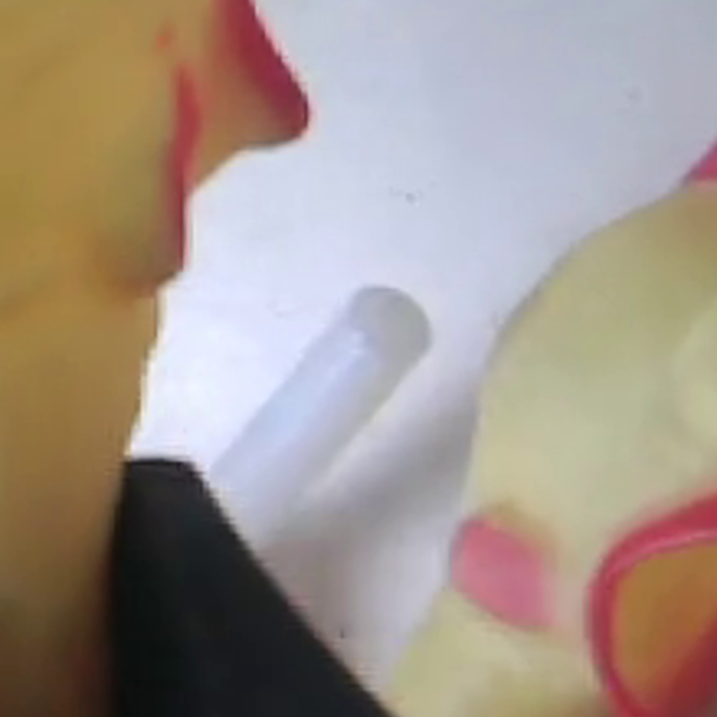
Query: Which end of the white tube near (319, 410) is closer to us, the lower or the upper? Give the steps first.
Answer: Ends: lower (224, 518); upper (415, 302)
Axis, upper to lower (right, down, forward): (-0.55, 0.63, 0.54)
Result: the upper end
